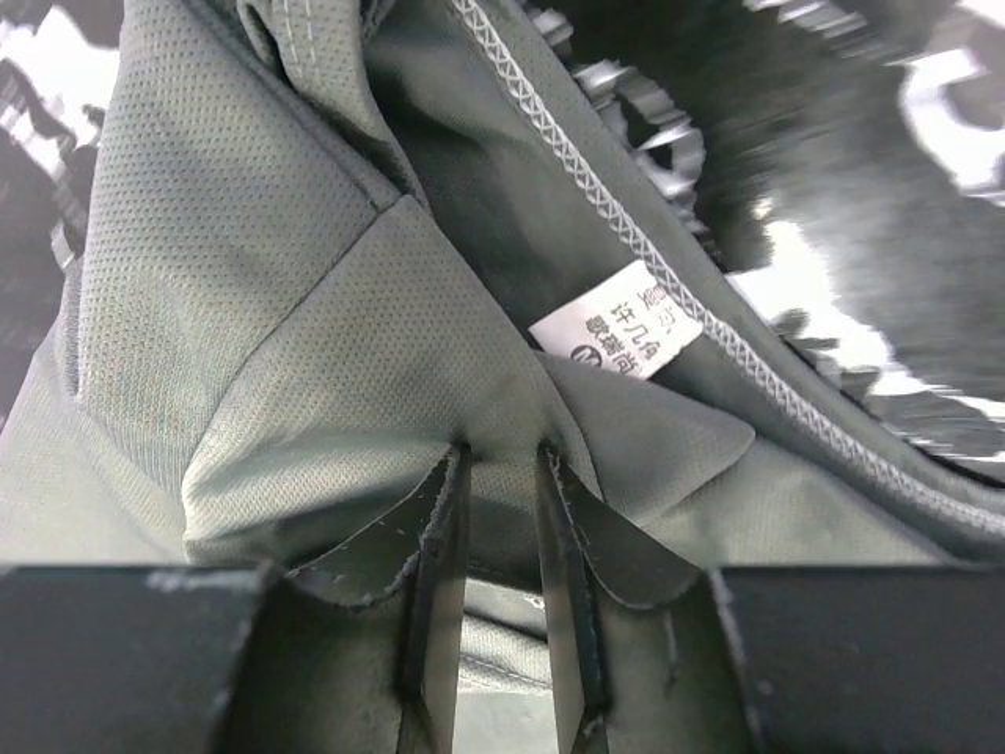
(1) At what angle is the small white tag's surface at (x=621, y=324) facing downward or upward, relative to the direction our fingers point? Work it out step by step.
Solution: Normal (right, down, forward): x=-0.20, y=0.46, z=-0.87
Fingers: x=0.00, y=-0.76, z=0.65
Result: up by 21°
